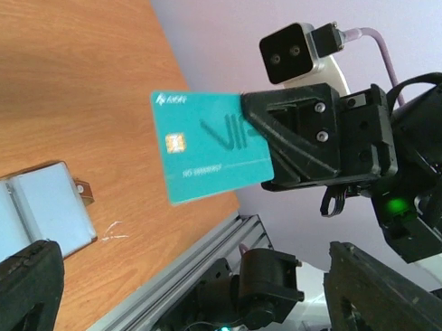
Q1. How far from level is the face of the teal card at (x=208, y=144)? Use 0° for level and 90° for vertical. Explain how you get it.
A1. Normal (right, down, forward): [0.71, -0.15, -0.69]
Up: [0.82, -0.36, -0.44]
Result: 20°.

